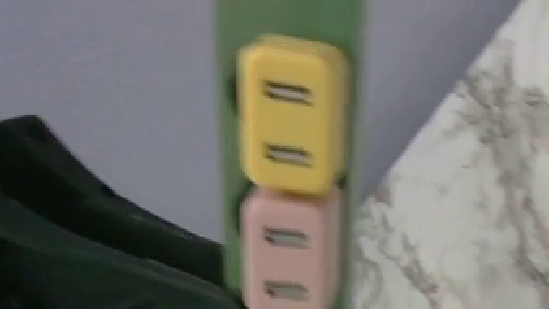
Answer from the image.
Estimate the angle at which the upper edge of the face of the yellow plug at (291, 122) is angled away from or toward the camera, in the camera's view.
Toward by 7 deg
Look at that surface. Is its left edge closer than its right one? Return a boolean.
False
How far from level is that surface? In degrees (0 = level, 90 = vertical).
66 deg
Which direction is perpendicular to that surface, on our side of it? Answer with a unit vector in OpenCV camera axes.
x=-0.20, y=0.15, z=-0.97
